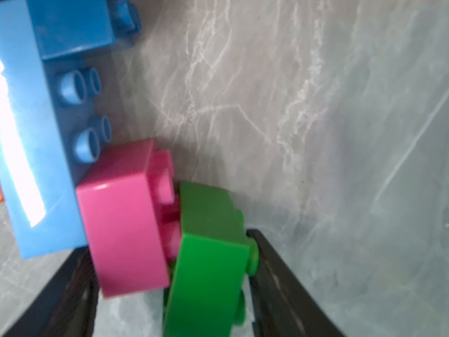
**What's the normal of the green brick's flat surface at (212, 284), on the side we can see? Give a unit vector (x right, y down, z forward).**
x=0.16, y=0.36, z=-0.92

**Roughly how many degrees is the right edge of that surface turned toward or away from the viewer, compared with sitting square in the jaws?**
toward by 1°

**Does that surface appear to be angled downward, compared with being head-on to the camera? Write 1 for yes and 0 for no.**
1

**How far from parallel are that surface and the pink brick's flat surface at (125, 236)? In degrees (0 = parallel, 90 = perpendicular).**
2°

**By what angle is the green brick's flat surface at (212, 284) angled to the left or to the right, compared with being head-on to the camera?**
right by 7°

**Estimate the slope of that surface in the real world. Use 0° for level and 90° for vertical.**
1°

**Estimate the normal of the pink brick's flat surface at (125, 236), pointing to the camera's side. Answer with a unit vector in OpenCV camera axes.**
x=0.18, y=0.36, z=-0.91

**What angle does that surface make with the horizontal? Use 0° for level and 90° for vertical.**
1°

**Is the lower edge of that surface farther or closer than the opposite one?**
farther

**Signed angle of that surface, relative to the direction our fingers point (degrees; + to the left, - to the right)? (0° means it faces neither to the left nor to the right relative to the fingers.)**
-1

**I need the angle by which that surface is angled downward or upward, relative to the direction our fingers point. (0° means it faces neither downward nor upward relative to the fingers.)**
up by 20°

